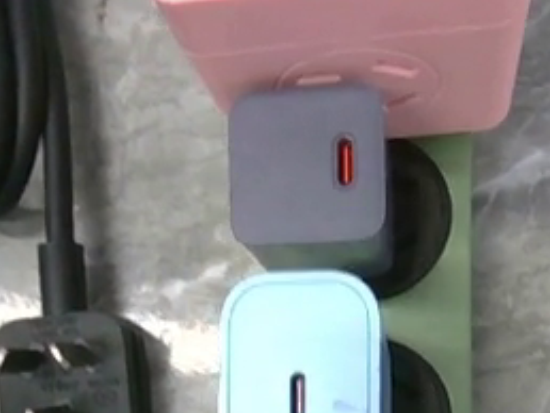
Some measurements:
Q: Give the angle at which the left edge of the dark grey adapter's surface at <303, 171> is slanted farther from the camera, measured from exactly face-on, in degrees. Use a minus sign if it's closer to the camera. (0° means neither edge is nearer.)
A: 8
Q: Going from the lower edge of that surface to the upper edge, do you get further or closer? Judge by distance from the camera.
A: further
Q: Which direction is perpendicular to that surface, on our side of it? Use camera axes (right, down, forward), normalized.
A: x=-0.17, y=-0.25, z=-0.95
